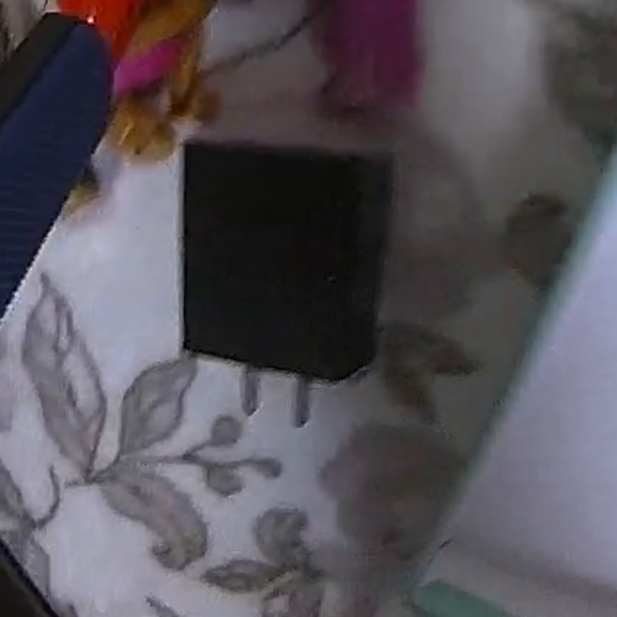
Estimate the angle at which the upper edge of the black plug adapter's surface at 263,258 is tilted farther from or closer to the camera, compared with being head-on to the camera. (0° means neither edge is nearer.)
11° closer.
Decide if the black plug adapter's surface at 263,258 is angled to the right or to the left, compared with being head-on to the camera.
Left.
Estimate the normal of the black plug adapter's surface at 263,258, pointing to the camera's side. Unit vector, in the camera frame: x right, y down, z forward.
x=-0.34, y=0.23, z=-0.91
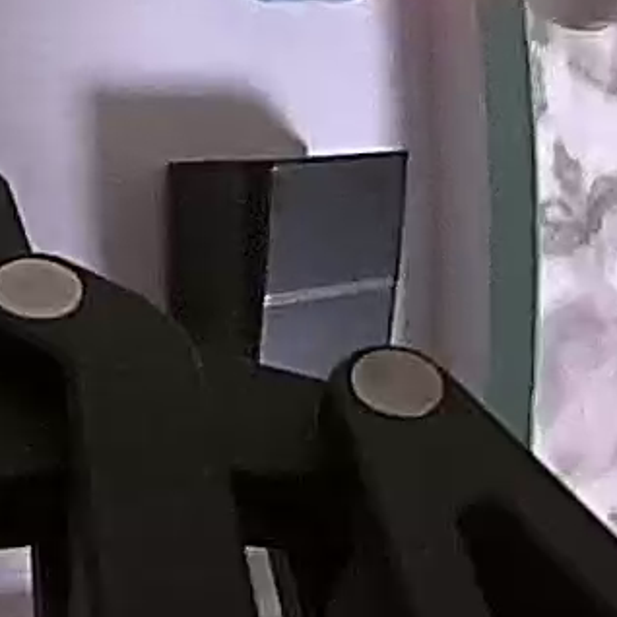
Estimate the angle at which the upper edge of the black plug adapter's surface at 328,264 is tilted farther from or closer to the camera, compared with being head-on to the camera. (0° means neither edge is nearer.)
4° closer.
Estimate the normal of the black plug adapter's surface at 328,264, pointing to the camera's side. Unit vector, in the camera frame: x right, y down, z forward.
x=0.65, y=0.09, z=-0.76
